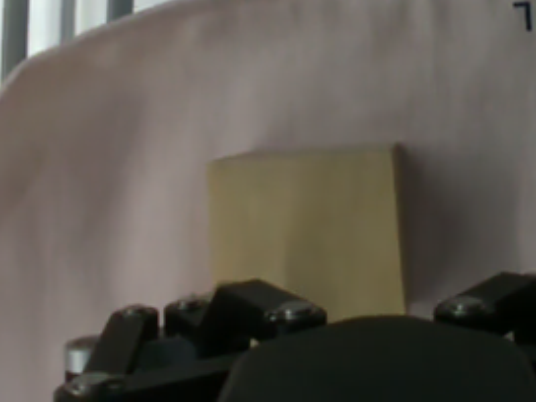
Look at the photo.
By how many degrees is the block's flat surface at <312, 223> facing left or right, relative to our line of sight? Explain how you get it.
Normal (right, down, forward): [-0.16, 0.10, -0.98]
Result: Left by 6°
